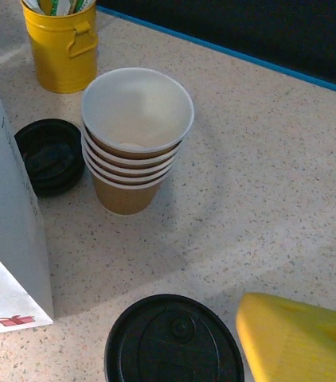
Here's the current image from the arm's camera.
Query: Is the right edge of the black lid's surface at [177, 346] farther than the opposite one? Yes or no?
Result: yes
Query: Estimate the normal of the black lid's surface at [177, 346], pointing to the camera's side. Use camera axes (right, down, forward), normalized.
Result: (0.17, -0.54, -0.82)
